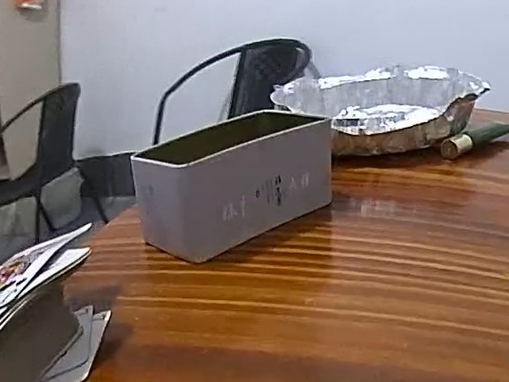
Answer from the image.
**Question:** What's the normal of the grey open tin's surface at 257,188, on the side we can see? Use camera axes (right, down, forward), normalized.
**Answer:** (0.56, 0.16, -0.81)

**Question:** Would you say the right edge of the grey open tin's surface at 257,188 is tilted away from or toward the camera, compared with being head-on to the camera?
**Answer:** away

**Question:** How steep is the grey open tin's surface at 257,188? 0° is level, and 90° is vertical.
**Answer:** 88°

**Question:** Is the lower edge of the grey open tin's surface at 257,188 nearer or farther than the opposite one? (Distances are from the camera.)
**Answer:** farther

